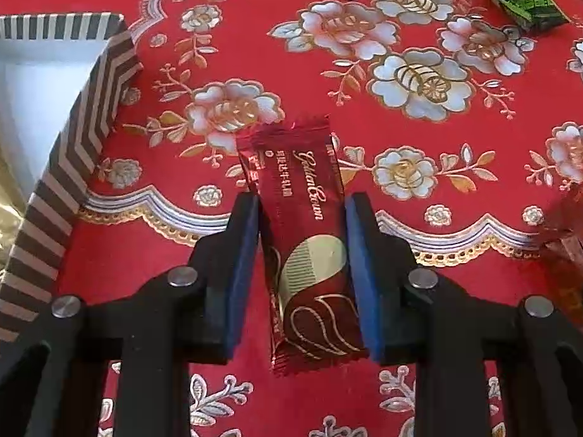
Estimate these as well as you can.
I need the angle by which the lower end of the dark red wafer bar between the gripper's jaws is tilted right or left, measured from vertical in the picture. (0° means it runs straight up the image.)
7° right
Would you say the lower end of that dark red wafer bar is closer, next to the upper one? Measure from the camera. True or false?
true
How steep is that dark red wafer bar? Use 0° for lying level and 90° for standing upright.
1°
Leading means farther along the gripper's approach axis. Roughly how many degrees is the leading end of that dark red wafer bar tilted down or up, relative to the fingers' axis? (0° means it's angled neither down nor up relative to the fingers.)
37° up
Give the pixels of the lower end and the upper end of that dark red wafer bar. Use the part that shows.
(x=320, y=370) and (x=291, y=121)
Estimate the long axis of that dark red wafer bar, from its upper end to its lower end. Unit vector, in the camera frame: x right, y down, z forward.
[0.09, 0.93, -0.36]
